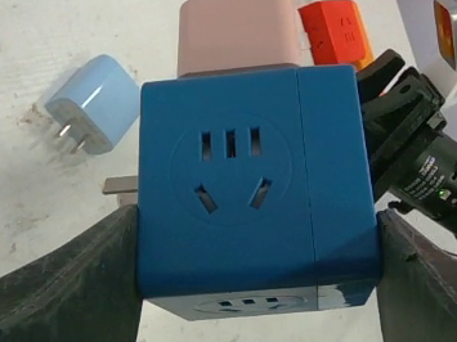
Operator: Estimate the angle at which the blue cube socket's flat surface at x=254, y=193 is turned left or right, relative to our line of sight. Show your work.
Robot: Normal (right, down, forward): [-0.15, -0.36, -0.92]
Result: left by 6 deg
